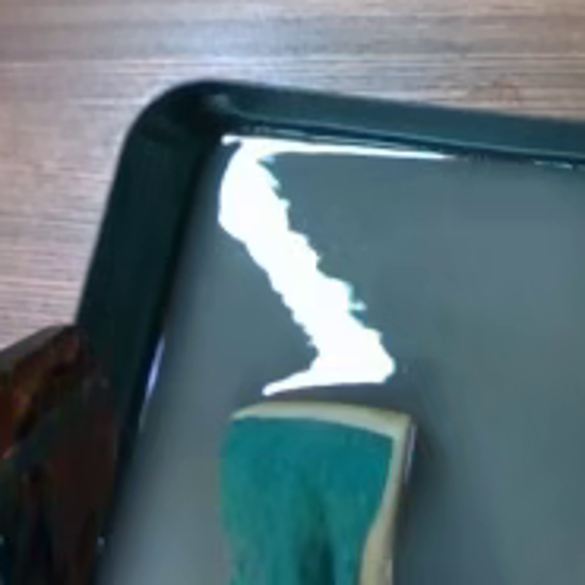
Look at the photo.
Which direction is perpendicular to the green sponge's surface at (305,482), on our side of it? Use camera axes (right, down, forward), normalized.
[-0.33, -0.07, -0.94]

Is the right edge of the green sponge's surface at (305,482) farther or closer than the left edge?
closer

